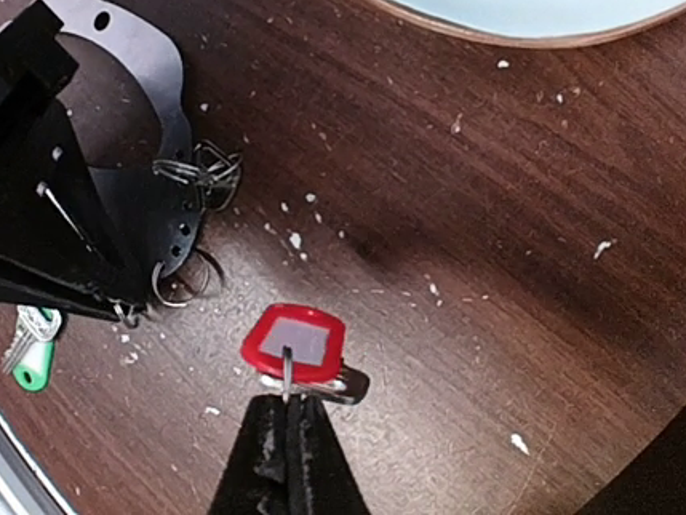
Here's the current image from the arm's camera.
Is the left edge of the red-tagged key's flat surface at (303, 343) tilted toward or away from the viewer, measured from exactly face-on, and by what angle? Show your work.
Normal (right, down, forward): [0.13, -0.69, -0.71]
Result: 6 deg toward the viewer.
